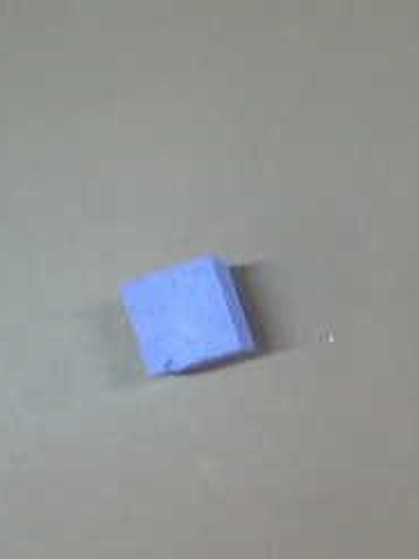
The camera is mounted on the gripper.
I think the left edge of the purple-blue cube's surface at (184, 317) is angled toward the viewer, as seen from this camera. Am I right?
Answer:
no
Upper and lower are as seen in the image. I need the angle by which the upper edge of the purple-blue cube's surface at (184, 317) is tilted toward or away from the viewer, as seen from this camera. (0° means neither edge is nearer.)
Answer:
away from the viewer by 3 deg
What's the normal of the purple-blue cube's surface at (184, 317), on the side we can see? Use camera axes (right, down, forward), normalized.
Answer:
x=-0.19, y=-0.09, z=-0.98
